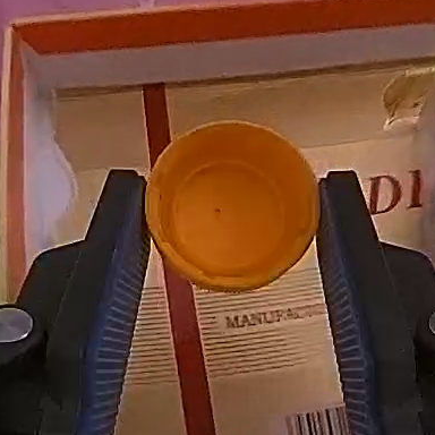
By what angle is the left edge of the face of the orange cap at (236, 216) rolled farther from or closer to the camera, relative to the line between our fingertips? Closer to the camera by 7 degrees
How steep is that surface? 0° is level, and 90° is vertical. 11 degrees
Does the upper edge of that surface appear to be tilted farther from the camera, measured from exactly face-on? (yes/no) Yes
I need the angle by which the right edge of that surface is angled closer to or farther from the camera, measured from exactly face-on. Farther from the camera by 8 degrees
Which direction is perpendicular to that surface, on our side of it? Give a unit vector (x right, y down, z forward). x=0.11, y=-0.21, z=-0.97
